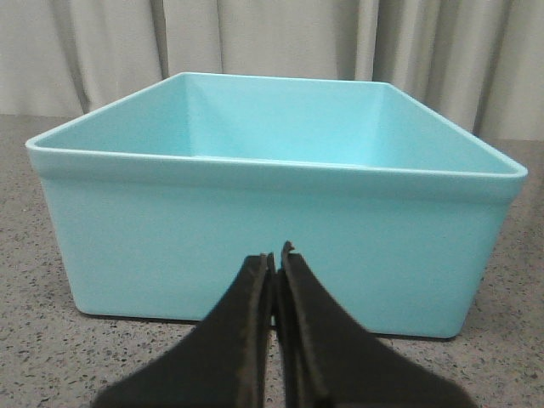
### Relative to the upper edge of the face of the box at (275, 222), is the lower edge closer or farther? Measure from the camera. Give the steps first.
Normal (right, down, forward): [-0.05, 0.49, -0.87]
Result: Farther.

